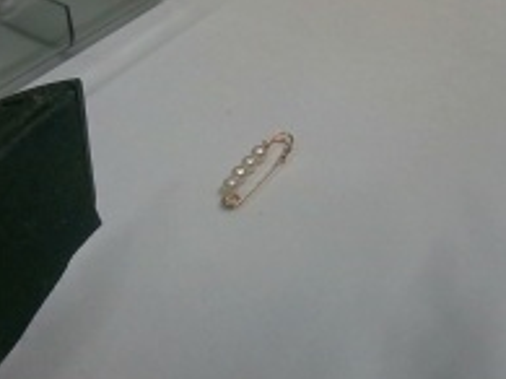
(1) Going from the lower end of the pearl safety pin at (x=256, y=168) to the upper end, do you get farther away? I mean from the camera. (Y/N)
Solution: Y
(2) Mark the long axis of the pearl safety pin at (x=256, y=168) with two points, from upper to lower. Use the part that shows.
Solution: (x=290, y=134) and (x=221, y=203)
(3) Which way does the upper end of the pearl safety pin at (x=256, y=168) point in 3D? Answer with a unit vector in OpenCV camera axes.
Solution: x=0.58, y=-0.60, z=0.54
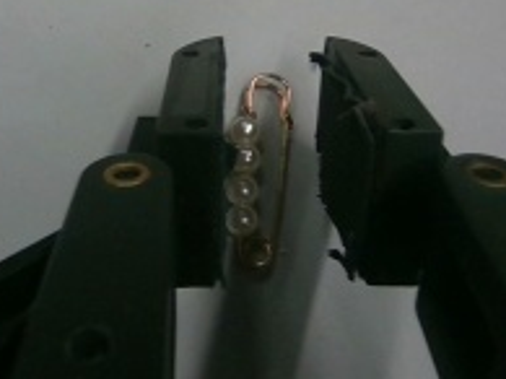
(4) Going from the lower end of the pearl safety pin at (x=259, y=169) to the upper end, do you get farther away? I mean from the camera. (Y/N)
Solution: Y
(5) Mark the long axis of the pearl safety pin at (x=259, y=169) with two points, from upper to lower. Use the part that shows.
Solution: (x=268, y=73) and (x=249, y=269)
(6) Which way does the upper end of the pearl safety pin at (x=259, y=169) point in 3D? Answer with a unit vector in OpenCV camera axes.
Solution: x=0.10, y=-0.95, z=0.30
